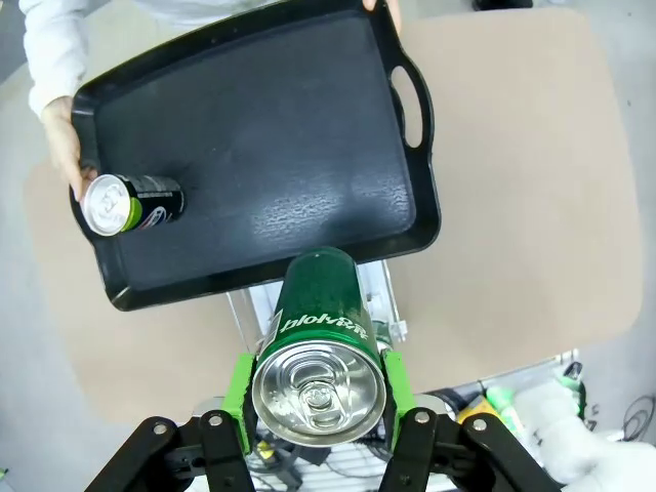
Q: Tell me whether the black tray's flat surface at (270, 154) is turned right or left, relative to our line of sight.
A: Left
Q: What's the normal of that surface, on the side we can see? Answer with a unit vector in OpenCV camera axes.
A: x=-0.09, y=0.16, z=-0.98
